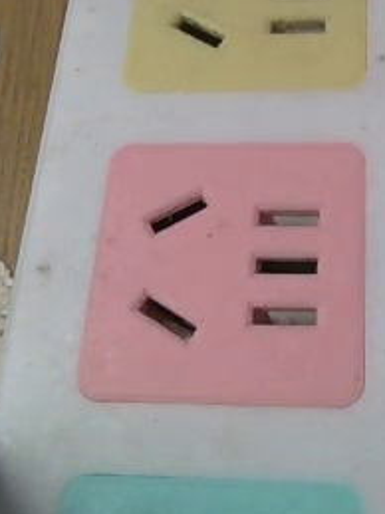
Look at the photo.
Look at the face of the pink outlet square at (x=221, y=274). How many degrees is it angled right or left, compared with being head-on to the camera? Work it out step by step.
Normal (right, down, forward): (-0.22, -0.34, -0.91)
Result: 12 degrees left
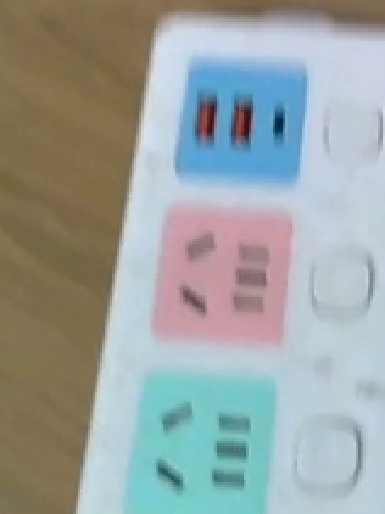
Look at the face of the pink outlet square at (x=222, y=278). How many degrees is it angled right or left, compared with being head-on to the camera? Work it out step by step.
Normal (right, down, forward): (-0.15, -0.16, -0.98)
Result: 7 degrees left
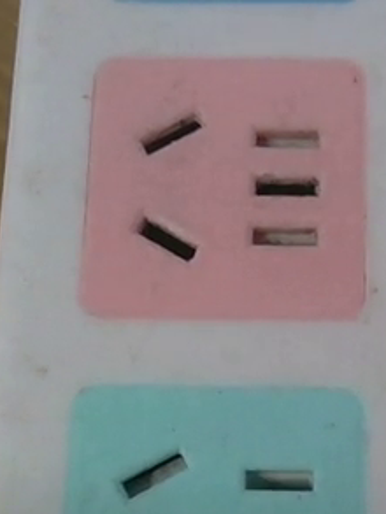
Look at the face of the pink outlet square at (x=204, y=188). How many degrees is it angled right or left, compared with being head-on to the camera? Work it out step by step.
Normal (right, down, forward): (-0.16, -0.39, -0.91)
Result: 9 degrees left
